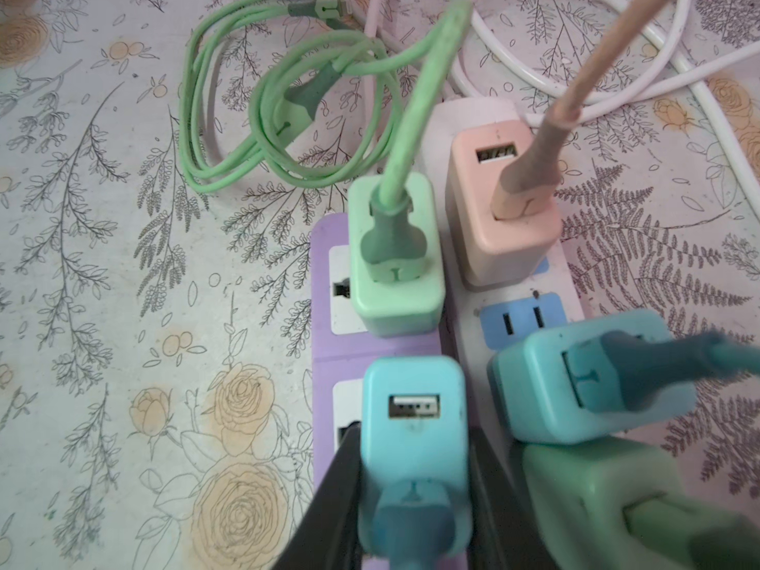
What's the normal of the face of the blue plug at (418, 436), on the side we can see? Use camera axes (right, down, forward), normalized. (-0.14, -0.20, -0.97)
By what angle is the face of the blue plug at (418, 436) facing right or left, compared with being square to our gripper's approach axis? 4° left.
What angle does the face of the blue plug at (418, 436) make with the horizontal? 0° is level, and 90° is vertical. 4°.
